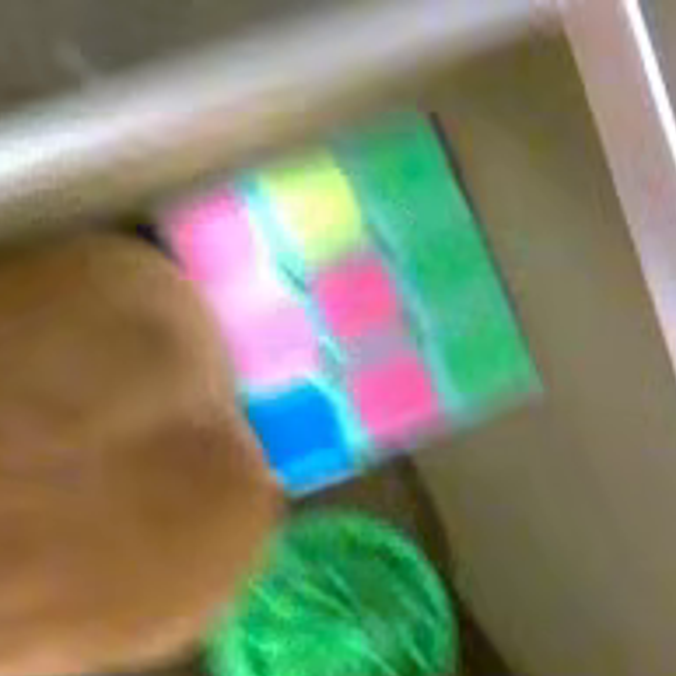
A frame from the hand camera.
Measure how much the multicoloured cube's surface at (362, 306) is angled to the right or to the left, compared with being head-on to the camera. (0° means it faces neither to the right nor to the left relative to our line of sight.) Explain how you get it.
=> Normal (right, down, forward): (0.35, -0.22, -0.91)
Result: 22° to the right
